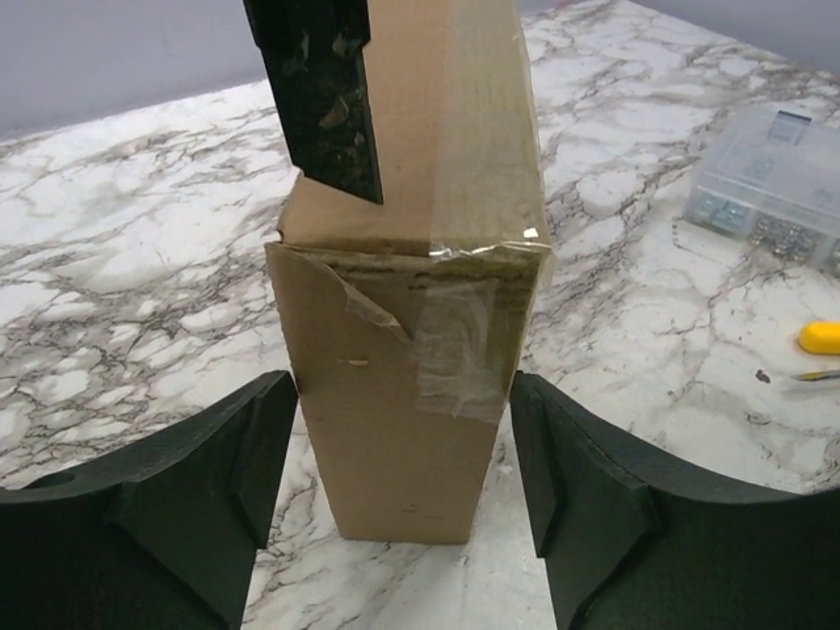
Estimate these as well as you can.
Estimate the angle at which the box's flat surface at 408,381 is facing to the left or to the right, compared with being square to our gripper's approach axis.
2° left
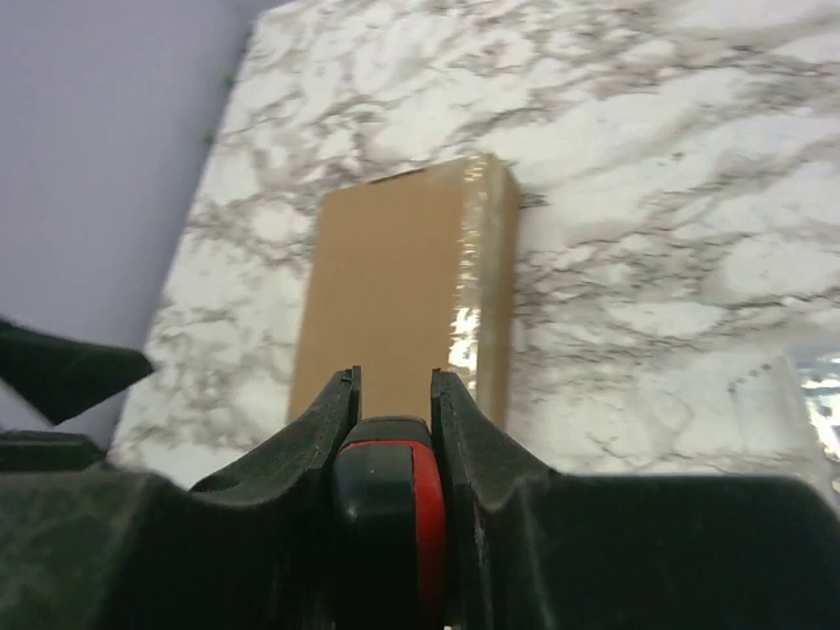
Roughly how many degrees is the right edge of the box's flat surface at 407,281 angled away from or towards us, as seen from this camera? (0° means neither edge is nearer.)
37° towards
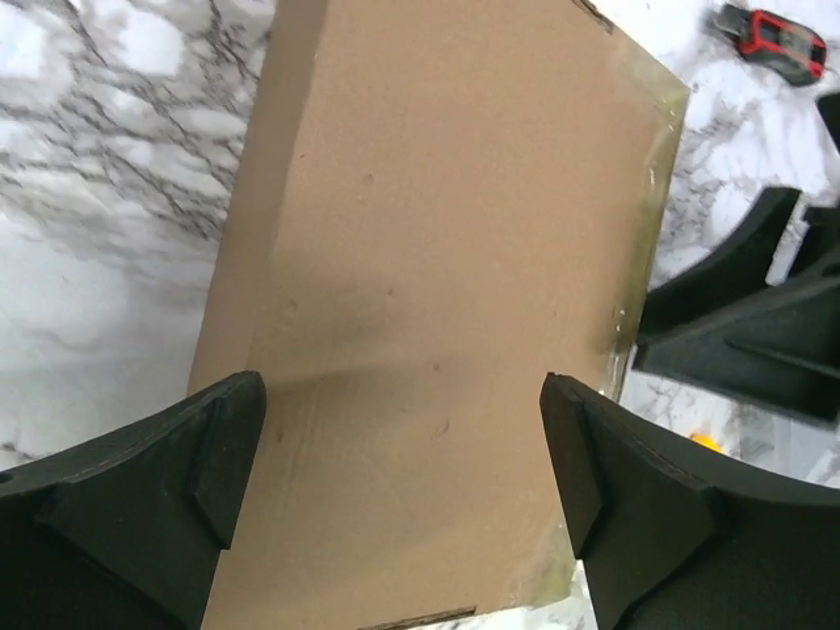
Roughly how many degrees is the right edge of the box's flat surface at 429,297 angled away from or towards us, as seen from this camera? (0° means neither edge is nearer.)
34° away
